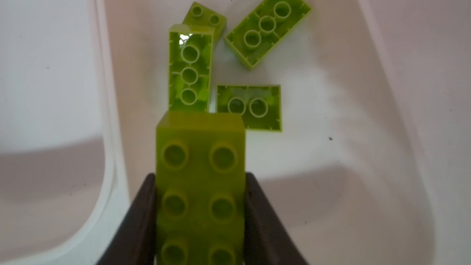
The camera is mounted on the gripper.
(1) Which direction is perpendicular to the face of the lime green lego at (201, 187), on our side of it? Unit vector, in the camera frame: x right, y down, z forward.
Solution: x=0.12, y=0.18, z=-0.98
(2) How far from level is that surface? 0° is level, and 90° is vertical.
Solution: 5 degrees.
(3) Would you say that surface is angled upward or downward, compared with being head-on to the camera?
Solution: Down.
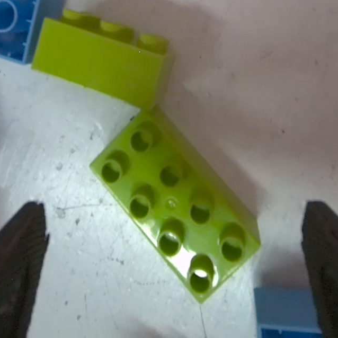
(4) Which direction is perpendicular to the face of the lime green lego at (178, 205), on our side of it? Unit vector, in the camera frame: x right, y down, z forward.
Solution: x=-0.17, y=0.32, z=-0.93
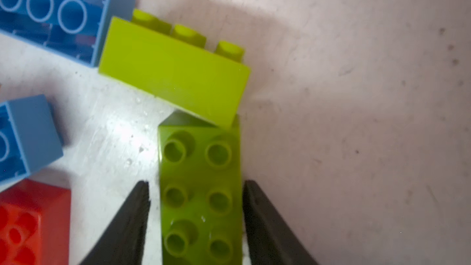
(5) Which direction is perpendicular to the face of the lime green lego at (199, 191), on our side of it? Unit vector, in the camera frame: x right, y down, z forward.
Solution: x=0.08, y=0.33, z=-0.94
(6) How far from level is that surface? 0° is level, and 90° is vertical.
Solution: 7 degrees.
